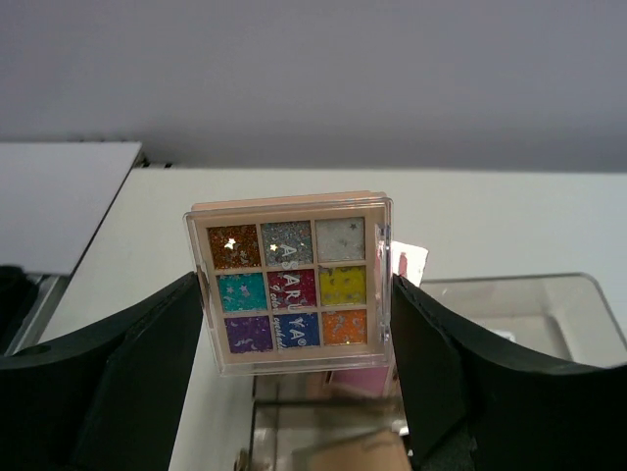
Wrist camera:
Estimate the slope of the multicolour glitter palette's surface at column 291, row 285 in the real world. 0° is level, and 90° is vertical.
54°
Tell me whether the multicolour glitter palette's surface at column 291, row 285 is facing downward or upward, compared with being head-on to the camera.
Down
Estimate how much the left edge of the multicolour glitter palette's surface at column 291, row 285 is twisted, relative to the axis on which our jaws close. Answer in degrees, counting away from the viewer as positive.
-3
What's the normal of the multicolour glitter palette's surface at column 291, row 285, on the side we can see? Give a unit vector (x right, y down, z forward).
(0.05, 0.29, -0.96)
